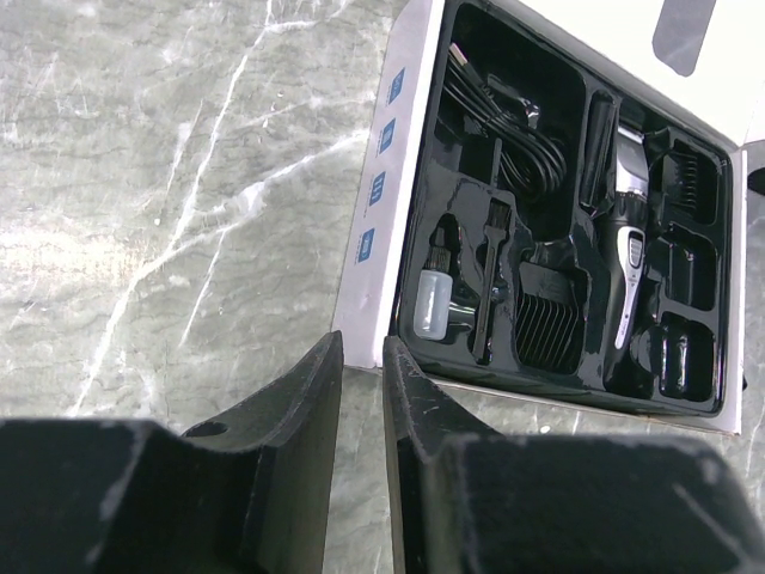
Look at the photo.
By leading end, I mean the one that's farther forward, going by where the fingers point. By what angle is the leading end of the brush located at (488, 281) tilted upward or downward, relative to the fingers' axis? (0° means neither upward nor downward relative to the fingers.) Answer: Upward by 29°
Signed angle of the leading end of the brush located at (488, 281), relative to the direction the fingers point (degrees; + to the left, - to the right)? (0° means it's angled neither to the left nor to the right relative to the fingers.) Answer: -11
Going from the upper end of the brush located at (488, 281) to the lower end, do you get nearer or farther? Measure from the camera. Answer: Nearer
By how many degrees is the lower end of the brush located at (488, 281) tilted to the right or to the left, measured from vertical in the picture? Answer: To the left by 8°
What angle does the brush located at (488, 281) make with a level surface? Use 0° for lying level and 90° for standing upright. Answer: 0°
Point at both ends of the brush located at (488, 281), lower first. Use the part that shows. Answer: (477, 361) and (500, 200)
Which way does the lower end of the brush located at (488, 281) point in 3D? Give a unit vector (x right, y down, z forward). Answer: x=-0.18, y=0.96, z=-0.19
